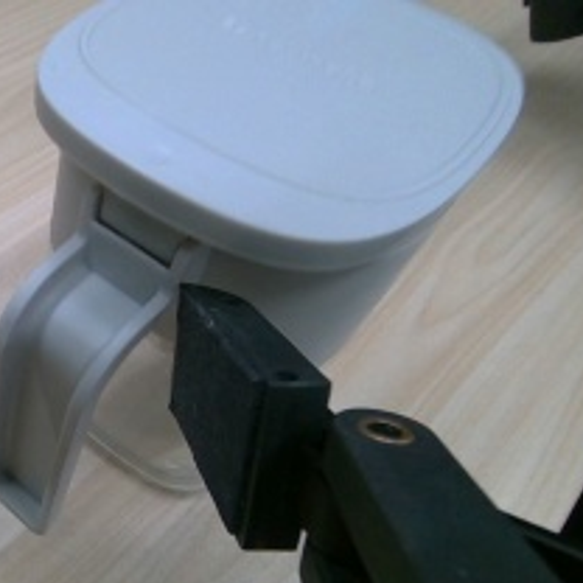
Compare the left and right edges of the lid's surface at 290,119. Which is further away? right
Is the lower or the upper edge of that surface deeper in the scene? upper
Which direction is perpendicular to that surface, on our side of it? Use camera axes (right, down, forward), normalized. [0.33, -0.63, -0.70]
